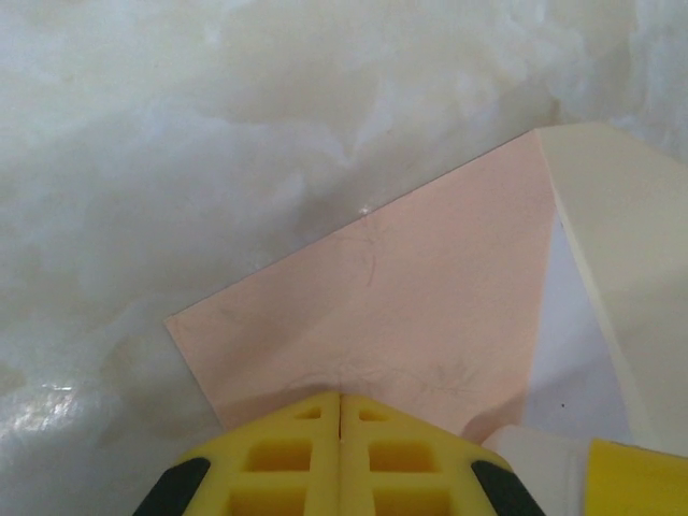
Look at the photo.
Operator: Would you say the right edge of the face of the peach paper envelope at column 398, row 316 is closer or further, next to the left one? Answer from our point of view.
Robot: further
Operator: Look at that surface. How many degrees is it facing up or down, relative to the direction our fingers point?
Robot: up by 31°
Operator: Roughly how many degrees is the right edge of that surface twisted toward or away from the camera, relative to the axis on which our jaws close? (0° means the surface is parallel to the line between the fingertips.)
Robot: away by 21°
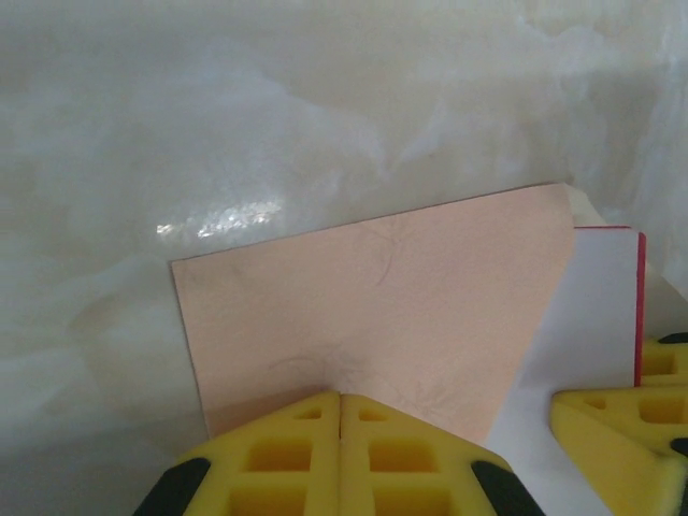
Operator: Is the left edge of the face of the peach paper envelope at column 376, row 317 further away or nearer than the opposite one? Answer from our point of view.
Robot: nearer
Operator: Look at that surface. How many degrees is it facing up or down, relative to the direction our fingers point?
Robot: up by 22°
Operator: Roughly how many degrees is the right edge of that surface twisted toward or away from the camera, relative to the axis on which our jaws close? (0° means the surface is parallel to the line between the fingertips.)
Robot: away by 30°
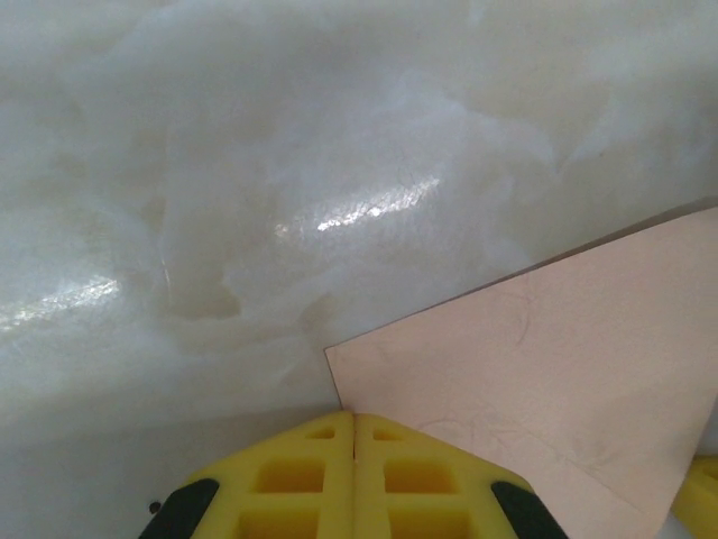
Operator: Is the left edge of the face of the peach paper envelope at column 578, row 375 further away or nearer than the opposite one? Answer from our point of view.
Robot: nearer
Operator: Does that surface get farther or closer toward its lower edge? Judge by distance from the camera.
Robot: farther
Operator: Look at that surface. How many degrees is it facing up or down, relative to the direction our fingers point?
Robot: up by 19°
